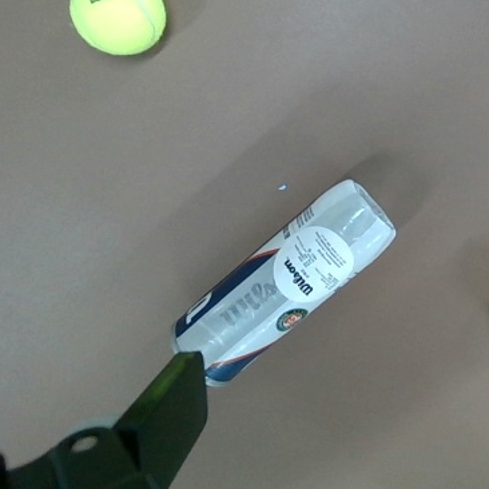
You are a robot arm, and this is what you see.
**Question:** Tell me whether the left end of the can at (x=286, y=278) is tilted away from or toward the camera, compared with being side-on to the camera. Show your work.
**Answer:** Ends: left (x=188, y=367); right (x=374, y=200)
Axis, right to left (right, down, forward): x=-0.71, y=0.65, z=0.27
Result: away

